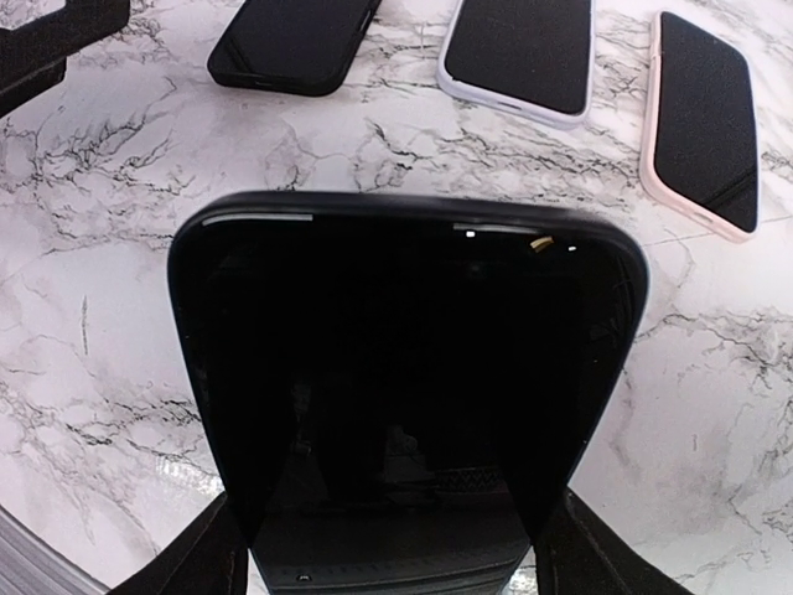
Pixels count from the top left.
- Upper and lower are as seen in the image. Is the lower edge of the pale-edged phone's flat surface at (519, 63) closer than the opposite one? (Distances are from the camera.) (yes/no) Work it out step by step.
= Normal (right, down, forward): x=-0.02, y=-0.20, z=-0.98
Result: Yes
